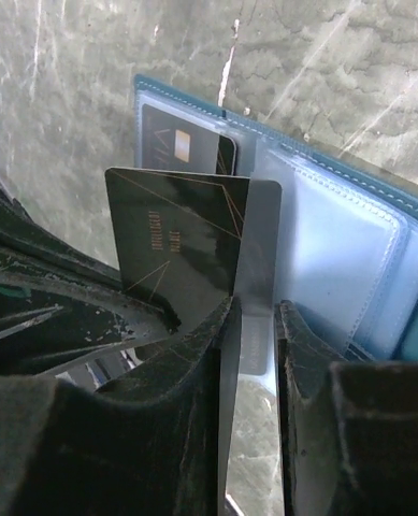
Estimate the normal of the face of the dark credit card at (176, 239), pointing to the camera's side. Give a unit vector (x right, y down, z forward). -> (-0.17, 0.58, -0.80)
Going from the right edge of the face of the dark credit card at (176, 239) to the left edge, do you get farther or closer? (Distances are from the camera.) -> Farther
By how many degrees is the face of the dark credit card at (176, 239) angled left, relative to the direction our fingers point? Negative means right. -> 3
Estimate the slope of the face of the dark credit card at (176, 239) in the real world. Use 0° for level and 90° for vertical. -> 43°
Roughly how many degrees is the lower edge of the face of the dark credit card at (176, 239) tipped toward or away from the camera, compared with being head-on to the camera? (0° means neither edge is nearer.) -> Away by 34°
